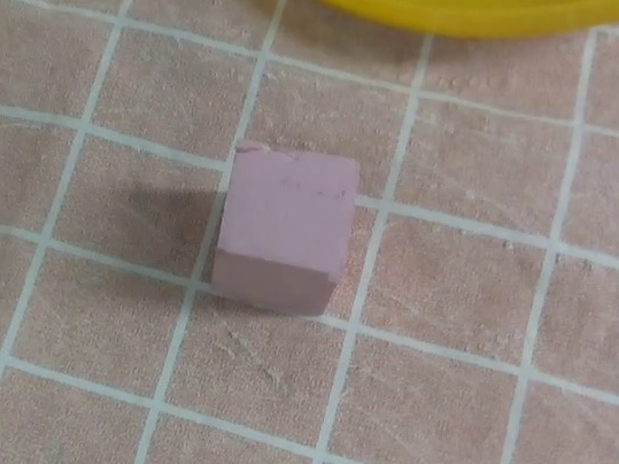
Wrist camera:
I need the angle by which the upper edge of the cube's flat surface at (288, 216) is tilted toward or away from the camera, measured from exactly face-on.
24° away
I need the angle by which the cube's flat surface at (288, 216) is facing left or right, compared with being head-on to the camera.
6° right
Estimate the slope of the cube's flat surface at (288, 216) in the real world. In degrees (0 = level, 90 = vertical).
1°
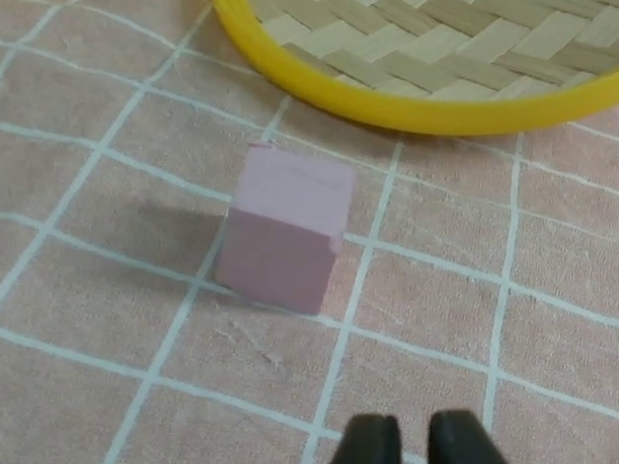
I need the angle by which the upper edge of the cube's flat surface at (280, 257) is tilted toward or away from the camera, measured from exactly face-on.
41° toward
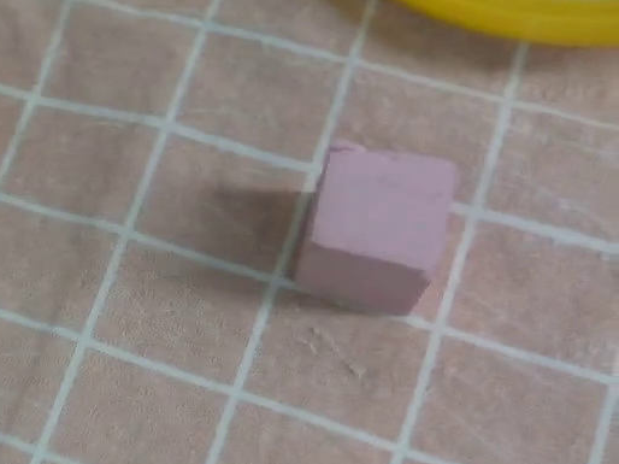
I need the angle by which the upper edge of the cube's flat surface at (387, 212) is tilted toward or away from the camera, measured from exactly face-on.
25° away
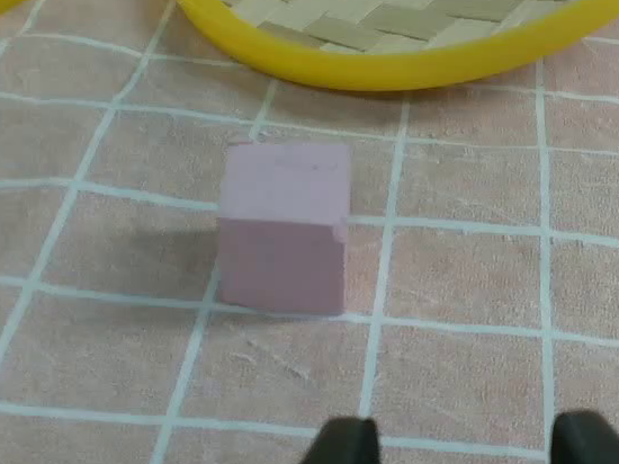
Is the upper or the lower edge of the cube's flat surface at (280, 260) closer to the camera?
upper
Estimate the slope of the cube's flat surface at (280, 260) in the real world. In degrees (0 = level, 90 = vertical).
89°
